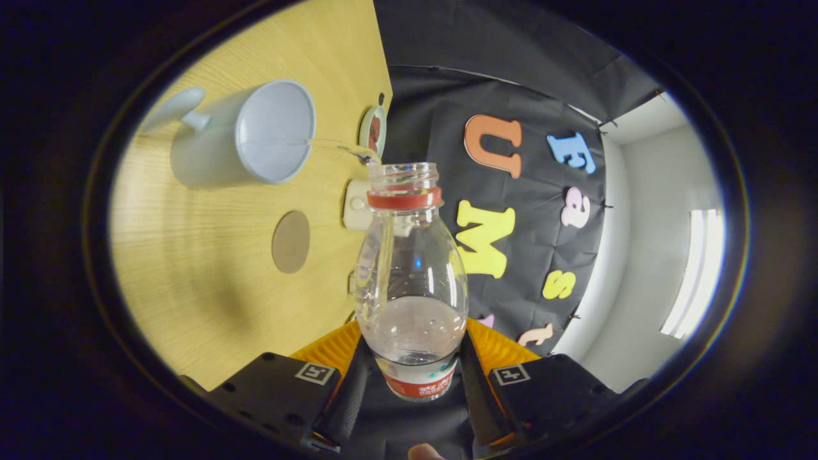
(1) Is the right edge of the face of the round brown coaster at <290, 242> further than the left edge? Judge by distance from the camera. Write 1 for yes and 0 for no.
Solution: 1
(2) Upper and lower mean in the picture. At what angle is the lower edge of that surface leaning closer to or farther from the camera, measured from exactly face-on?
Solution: 6° farther from the camera
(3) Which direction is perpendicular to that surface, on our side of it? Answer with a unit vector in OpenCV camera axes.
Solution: [1.00, 0.05, -0.06]
